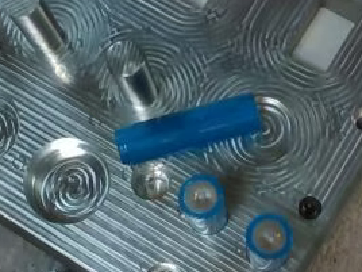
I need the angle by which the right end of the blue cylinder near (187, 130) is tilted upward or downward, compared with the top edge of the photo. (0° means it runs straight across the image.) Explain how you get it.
Ends: right (258, 110); left (117, 150)
Result: 16 degrees upward
